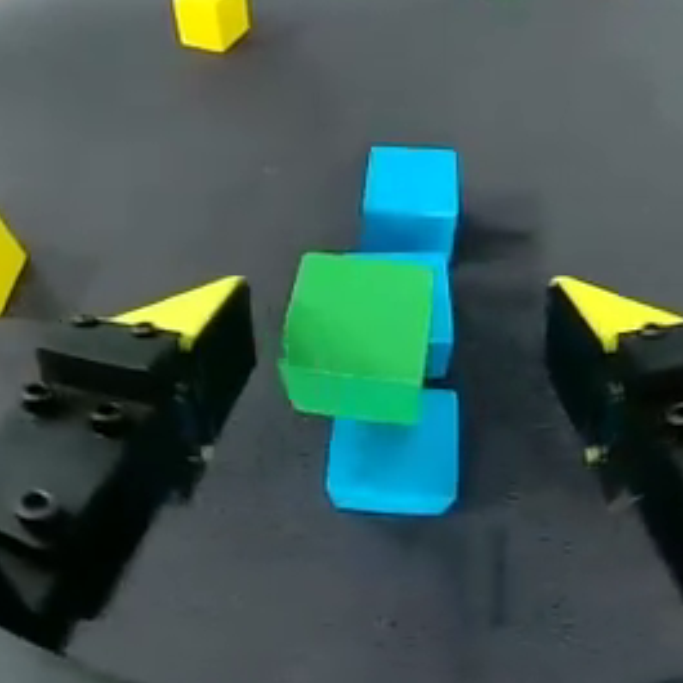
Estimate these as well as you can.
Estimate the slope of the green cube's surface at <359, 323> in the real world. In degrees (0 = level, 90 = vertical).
2 deg
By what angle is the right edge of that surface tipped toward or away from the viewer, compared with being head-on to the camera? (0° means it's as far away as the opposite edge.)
toward the viewer by 2 deg
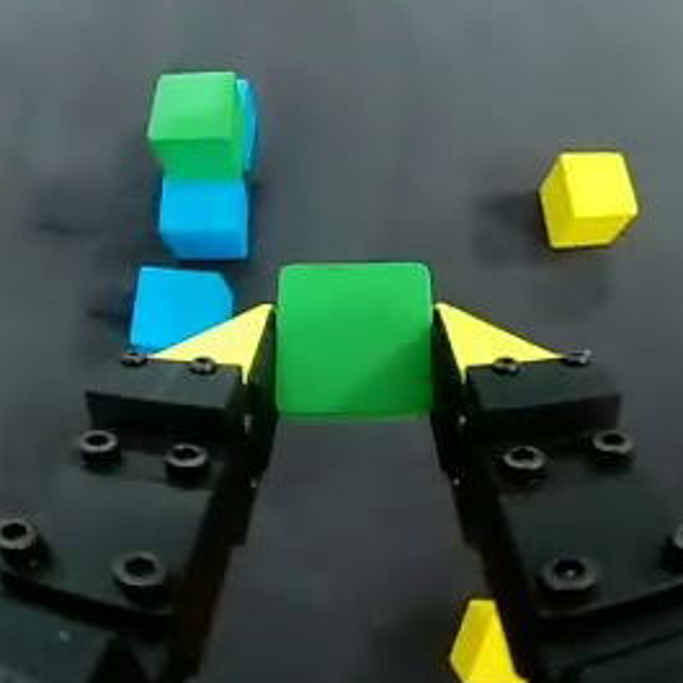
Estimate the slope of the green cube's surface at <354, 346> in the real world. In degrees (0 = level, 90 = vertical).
2 deg
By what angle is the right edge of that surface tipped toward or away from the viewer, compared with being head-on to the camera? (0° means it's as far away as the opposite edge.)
toward the viewer by 1 deg
